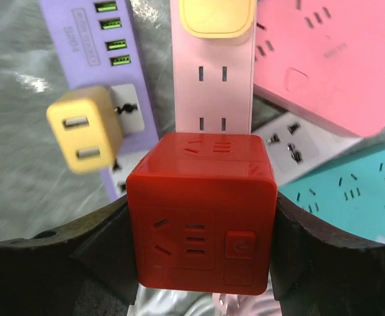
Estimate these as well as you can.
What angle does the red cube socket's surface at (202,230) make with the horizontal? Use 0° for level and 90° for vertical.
16°
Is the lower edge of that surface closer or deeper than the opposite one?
deeper
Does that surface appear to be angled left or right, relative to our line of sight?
left
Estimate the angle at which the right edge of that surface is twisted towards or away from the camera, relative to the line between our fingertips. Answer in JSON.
{"direction": "towards", "degrees": 3}
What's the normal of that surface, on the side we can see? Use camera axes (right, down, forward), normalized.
(-0.16, 0.32, -0.94)
